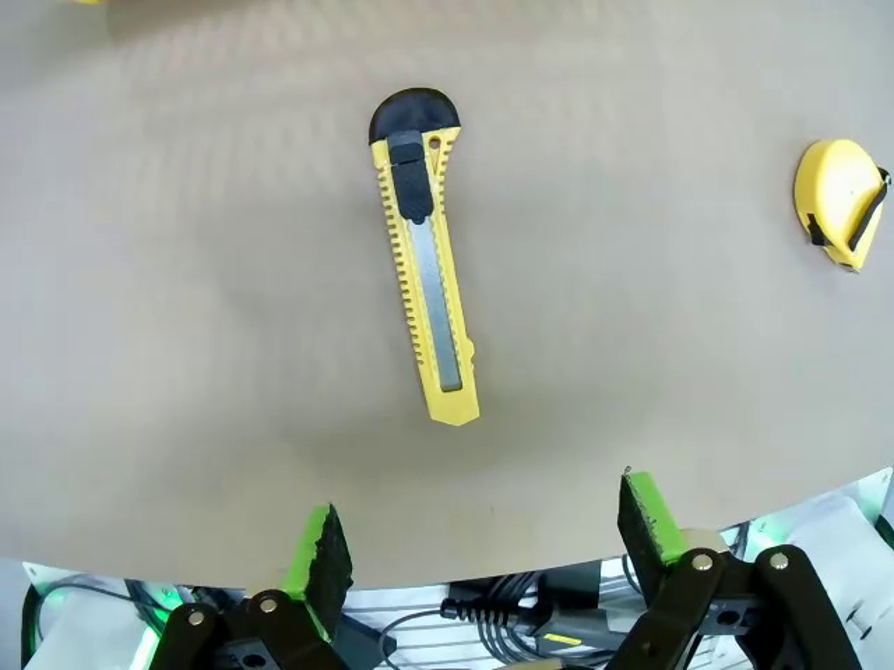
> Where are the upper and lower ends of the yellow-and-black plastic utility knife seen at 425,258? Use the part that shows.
397,90 and 453,425
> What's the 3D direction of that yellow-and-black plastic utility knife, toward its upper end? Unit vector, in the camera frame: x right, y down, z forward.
[-0.15, -0.95, -0.28]
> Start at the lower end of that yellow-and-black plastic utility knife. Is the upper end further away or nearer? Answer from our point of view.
nearer
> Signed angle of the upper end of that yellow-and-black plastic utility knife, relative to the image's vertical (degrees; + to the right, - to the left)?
-9
